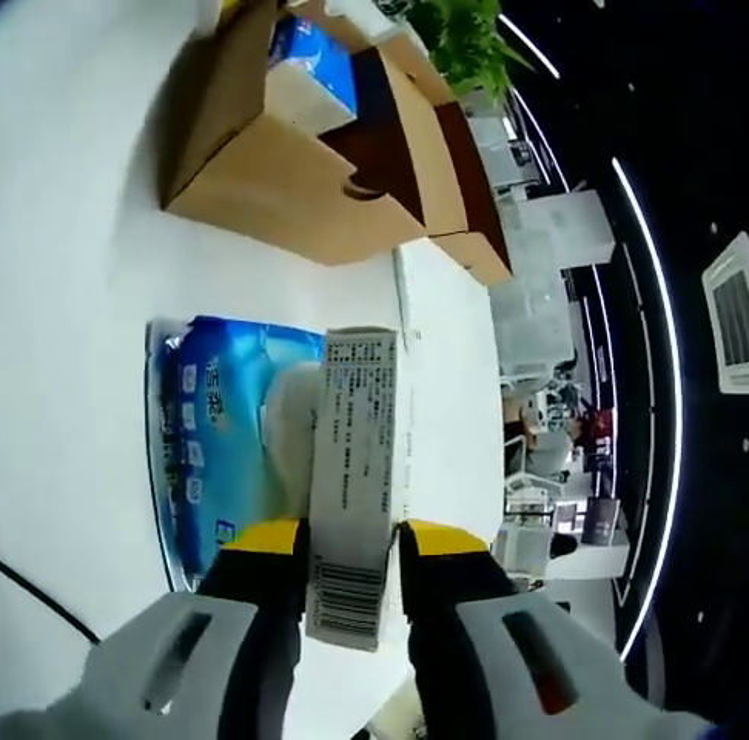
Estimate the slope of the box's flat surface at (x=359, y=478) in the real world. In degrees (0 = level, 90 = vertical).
56 deg

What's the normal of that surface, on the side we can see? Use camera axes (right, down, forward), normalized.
x=0.02, y=-0.24, z=-0.97

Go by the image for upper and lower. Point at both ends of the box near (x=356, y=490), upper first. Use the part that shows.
(x=367, y=328) and (x=341, y=648)

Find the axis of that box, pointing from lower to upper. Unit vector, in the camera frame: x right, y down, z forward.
x=0.06, y=-0.97, z=0.24

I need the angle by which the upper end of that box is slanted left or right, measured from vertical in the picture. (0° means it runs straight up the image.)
5 deg right

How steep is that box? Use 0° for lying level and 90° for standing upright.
1 deg

